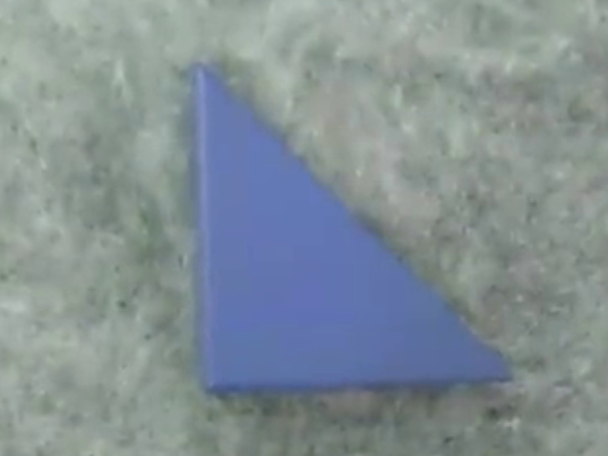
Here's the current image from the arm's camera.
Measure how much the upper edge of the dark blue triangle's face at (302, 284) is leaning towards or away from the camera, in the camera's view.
away from the camera by 8°
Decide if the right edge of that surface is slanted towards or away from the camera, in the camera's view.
away from the camera
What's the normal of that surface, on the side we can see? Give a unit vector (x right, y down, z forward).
(0.17, -0.19, -0.97)
